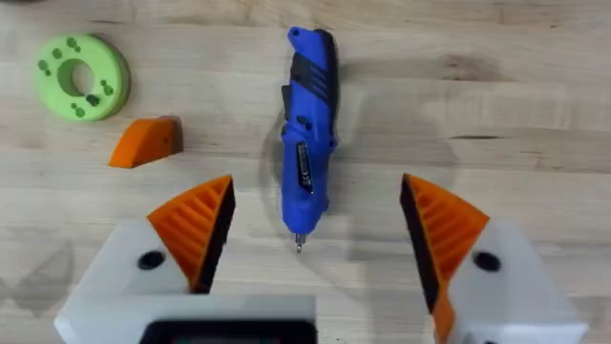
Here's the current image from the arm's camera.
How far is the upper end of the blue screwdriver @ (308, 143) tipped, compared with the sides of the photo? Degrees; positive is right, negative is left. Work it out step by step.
Ends: upper (319, 29); lower (299, 252)
Result: 5

